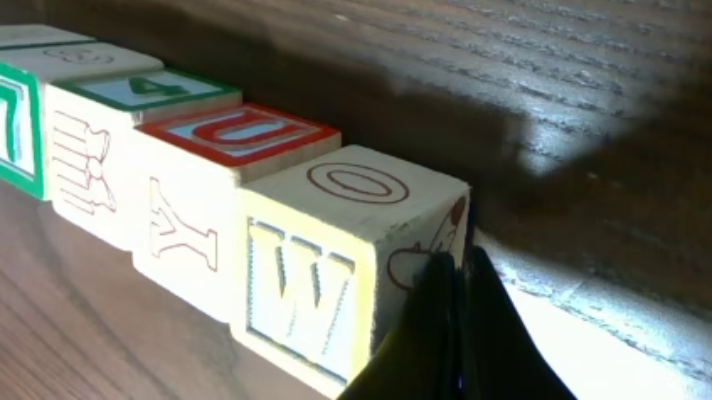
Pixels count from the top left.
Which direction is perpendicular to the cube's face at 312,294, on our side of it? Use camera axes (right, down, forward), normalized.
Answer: x=-0.56, y=0.28, z=-0.78
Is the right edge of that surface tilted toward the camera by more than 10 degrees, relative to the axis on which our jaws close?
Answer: yes
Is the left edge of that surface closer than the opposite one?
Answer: no
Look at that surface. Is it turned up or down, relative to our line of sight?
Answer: down
